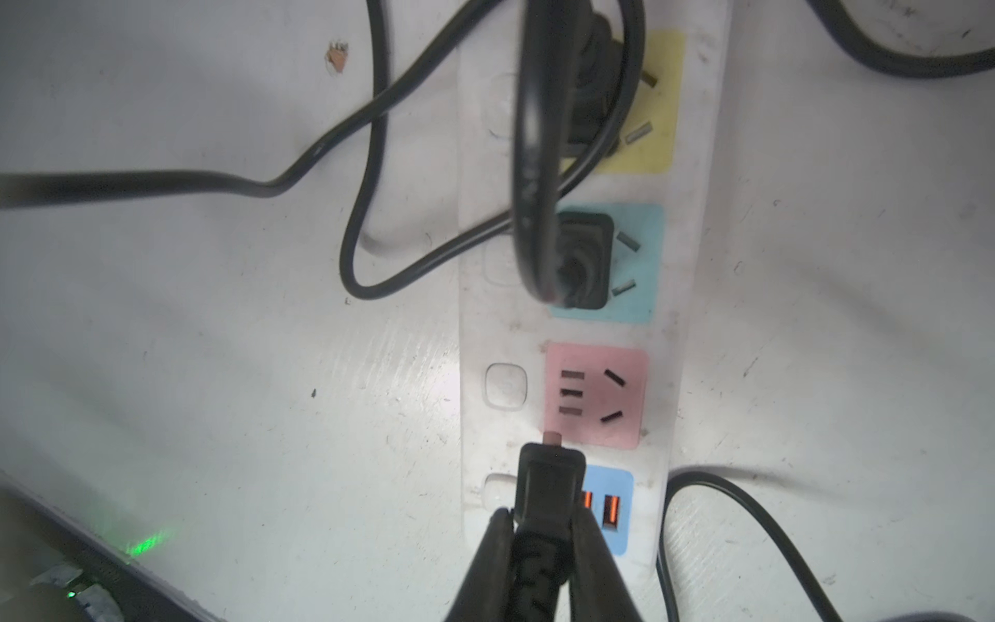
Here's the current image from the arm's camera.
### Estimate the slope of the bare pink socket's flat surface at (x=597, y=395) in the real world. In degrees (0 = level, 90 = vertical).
3 degrees

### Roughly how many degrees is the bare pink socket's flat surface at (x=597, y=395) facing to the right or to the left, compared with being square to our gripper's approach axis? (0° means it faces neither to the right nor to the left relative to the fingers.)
13 degrees left

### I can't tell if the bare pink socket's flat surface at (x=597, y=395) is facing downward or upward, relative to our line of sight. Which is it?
down

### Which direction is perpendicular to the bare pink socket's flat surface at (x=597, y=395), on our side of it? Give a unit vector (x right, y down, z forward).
[-0.26, 0.17, -0.95]

